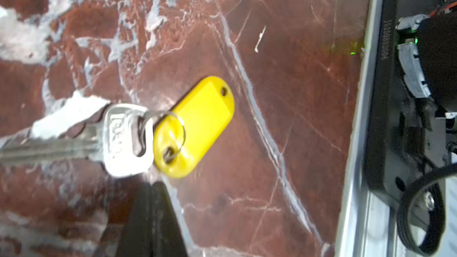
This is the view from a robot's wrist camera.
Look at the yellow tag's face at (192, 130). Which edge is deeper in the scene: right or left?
right
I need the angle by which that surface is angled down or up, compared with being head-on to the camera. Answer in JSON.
{"direction": "none", "degrees": 0}
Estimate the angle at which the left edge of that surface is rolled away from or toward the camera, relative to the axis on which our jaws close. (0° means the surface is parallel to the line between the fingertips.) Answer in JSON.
{"direction": "toward", "degrees": 23}
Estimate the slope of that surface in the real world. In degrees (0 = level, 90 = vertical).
1 deg
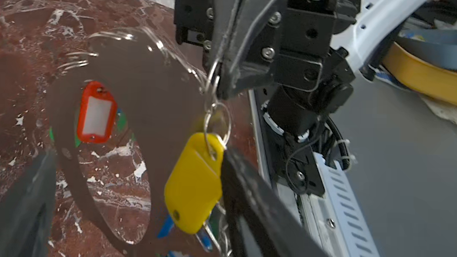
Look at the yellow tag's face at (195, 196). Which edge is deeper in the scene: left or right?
left
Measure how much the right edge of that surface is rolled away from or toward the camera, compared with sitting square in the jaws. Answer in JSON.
{"direction": "toward", "degrees": 32}
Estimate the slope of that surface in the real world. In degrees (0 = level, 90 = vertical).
76 deg
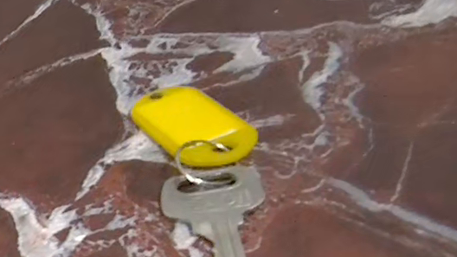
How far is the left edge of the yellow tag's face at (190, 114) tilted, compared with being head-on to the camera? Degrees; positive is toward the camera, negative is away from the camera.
1
